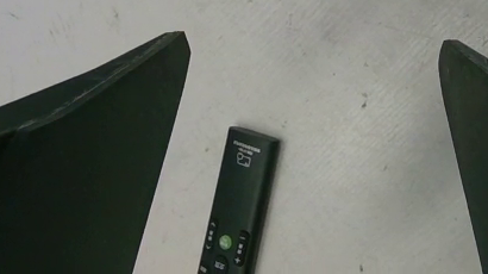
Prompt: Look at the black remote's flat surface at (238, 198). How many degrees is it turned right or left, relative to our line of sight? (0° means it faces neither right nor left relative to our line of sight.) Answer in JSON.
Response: {"direction": "left", "degrees": 32}

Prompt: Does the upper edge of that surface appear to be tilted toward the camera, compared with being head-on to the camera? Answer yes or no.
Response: yes

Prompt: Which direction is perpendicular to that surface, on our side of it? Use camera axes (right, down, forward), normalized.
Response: (-0.51, 0.07, -0.85)

